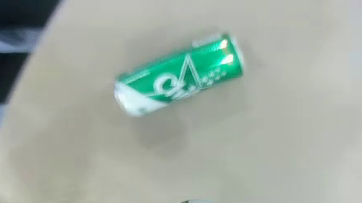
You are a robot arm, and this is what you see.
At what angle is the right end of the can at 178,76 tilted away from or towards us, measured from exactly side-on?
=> 3 degrees towards us
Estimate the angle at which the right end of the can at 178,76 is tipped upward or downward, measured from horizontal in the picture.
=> 24 degrees upward
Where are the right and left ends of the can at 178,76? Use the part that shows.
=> 239,50 and 119,105
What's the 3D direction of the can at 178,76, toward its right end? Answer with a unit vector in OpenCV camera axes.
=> x=0.90, y=-0.42, z=-0.09
